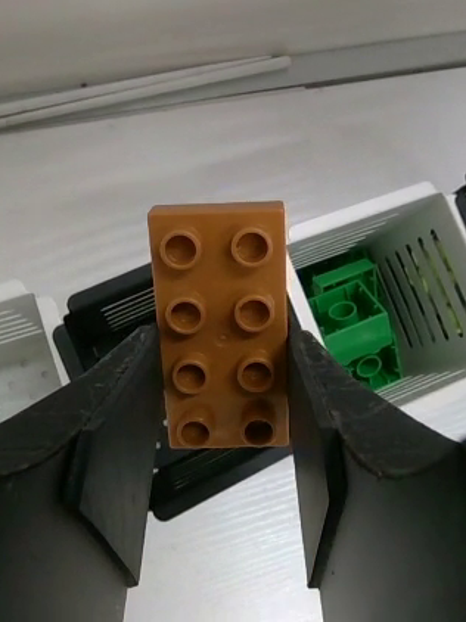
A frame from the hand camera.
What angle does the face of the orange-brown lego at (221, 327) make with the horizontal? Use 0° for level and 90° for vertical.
30 degrees
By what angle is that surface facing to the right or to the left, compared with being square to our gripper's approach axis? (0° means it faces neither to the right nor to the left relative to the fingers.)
to the right by 2 degrees
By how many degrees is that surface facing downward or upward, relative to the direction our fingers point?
upward by 35 degrees
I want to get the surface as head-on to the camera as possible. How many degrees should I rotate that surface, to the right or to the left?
turn it to the right by 1 degree
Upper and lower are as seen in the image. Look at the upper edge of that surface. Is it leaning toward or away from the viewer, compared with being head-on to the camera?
toward the viewer
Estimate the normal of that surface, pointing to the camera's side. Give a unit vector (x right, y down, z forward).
(0.00, 0.34, -0.94)
